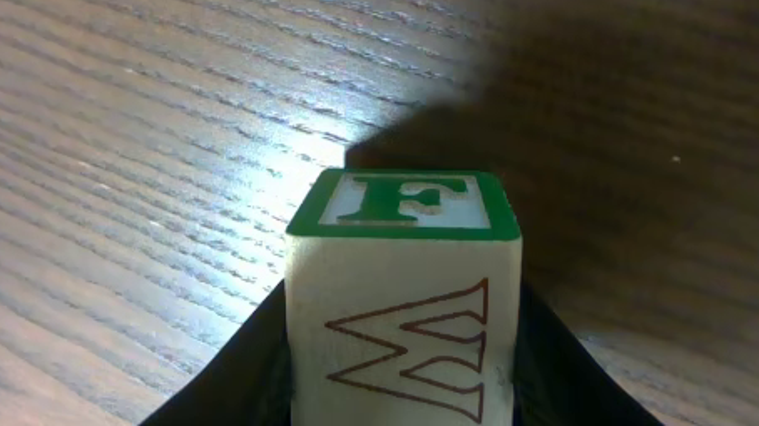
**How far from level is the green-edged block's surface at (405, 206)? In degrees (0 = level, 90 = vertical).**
85°

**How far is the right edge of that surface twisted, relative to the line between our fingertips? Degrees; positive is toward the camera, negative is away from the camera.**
1

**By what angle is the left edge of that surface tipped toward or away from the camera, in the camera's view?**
0°

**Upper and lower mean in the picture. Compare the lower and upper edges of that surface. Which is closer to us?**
lower

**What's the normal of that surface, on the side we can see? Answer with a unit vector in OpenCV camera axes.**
(-0.01, -0.91, -0.43)

